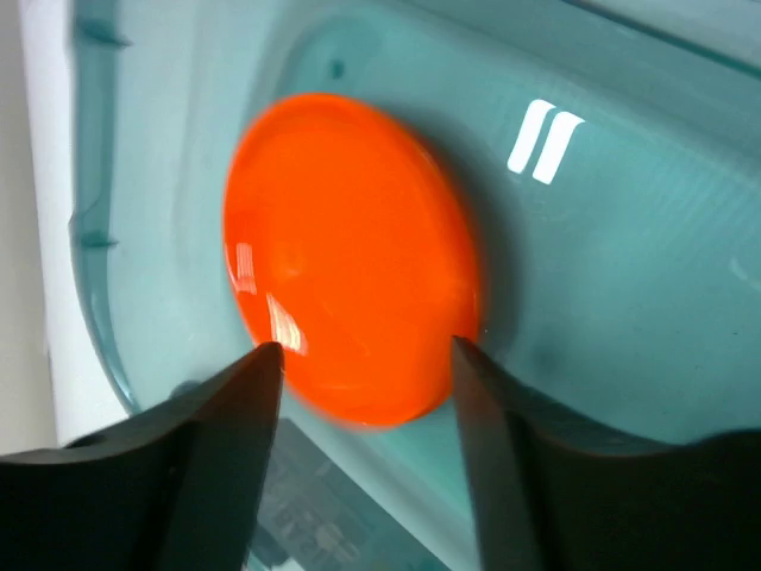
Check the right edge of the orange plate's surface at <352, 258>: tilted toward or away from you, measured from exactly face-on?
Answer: toward
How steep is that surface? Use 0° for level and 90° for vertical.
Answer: 2 degrees
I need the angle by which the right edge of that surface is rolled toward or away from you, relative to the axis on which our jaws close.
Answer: toward by 35 degrees
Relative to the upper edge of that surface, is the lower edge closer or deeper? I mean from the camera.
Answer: deeper
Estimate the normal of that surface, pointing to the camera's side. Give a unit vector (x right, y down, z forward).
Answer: [-0.58, 0.24, -0.78]
